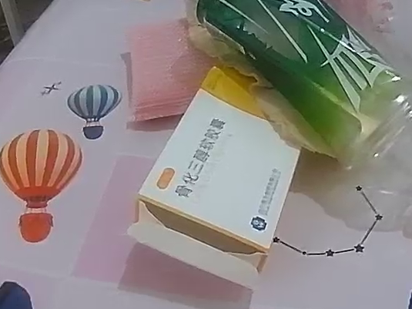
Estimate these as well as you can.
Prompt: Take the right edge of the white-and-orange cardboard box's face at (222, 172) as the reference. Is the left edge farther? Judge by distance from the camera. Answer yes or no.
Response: No

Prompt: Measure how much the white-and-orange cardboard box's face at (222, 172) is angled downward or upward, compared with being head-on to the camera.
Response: Upward by 37°

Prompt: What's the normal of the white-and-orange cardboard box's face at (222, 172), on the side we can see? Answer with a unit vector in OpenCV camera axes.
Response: (0.27, -0.61, -0.75)

